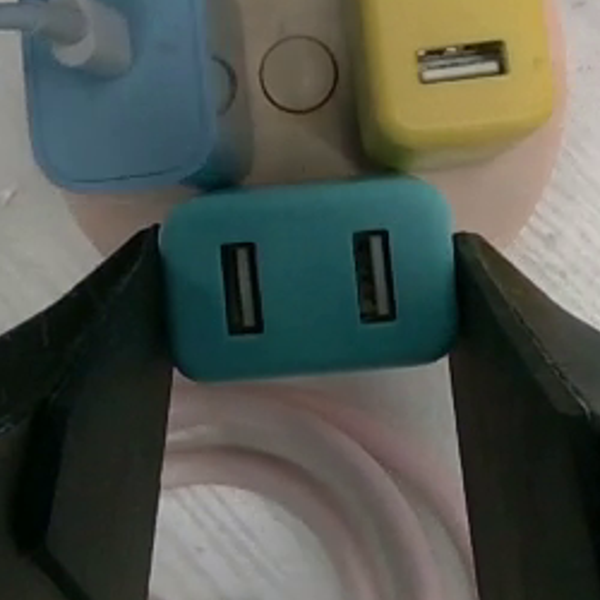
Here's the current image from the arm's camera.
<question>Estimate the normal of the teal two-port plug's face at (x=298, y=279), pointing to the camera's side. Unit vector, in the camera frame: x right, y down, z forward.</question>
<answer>(-0.05, 0.08, -1.00)</answer>
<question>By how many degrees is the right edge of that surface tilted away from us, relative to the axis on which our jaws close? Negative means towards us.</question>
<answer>-1</answer>
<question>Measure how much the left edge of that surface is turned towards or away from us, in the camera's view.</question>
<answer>3° away from us</answer>
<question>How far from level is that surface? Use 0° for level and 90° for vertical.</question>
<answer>1°</answer>
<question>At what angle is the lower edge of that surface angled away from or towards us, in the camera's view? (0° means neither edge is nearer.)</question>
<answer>3° away from us</answer>
